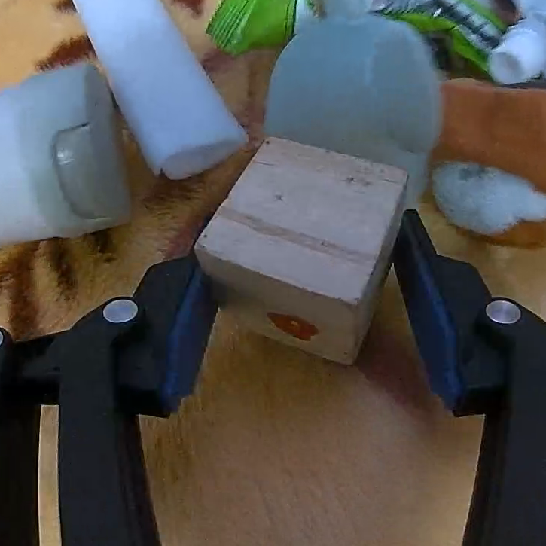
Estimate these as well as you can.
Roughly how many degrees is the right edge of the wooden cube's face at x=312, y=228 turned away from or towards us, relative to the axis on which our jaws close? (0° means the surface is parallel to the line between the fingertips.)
towards by 2 deg
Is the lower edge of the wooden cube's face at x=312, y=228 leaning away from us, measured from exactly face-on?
no
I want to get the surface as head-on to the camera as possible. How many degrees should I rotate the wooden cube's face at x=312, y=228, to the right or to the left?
turn it right by 2 deg
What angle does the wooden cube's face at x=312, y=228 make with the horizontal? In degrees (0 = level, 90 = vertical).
10 deg
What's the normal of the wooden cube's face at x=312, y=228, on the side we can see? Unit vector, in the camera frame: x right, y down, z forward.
x=-0.10, y=-0.47, z=-0.87
